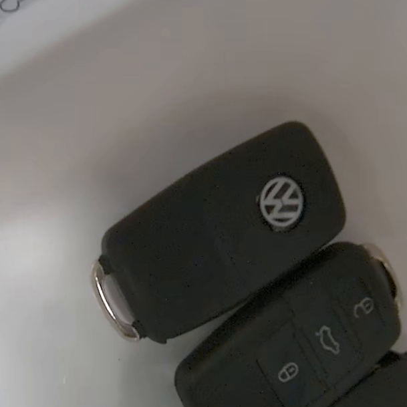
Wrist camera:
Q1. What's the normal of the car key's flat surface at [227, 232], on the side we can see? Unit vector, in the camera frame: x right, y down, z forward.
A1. (0.30, -0.10, -0.95)

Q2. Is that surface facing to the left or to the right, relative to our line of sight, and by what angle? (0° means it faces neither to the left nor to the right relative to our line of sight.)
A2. 20 degrees right

